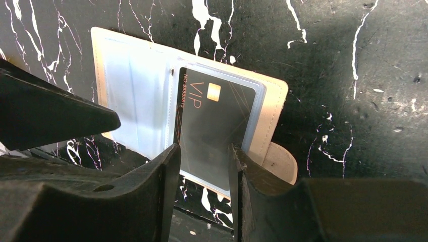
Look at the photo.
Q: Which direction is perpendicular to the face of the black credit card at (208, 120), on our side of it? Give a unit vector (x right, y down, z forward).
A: (-0.47, 0.33, -0.82)
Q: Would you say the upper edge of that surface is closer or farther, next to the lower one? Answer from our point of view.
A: Closer
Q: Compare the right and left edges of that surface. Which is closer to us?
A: Right
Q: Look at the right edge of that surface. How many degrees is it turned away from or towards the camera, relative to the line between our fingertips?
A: Towards by 29 deg
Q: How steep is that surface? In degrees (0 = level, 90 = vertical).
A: 1 deg
